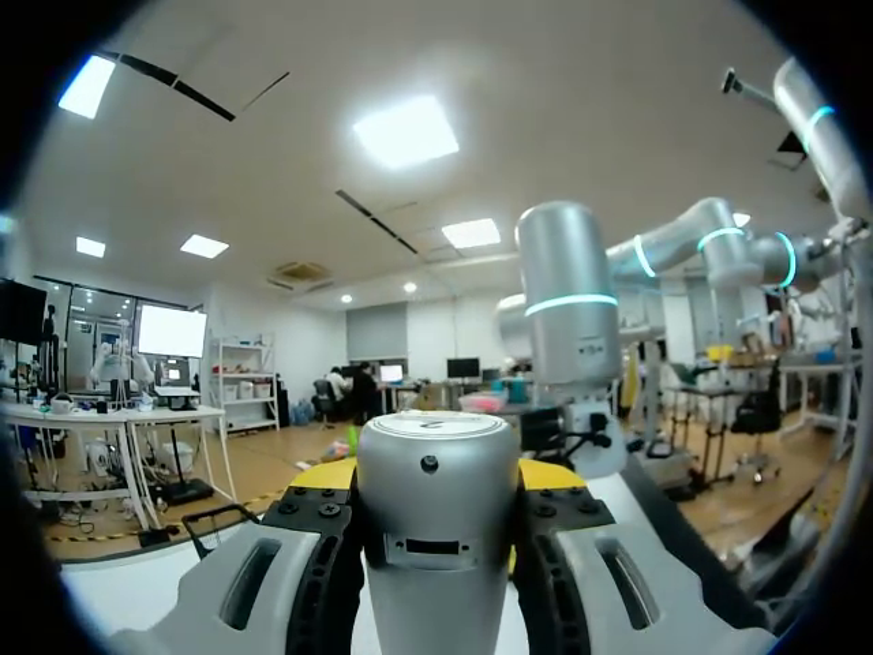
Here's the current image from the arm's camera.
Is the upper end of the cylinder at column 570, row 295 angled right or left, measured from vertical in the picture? left
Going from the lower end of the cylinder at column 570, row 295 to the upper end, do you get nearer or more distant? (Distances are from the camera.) more distant
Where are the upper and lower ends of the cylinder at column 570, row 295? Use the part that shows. column 551, row 202 and column 579, row 390
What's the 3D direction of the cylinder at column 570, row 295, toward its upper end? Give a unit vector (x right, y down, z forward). x=-0.05, y=-0.98, z=0.17
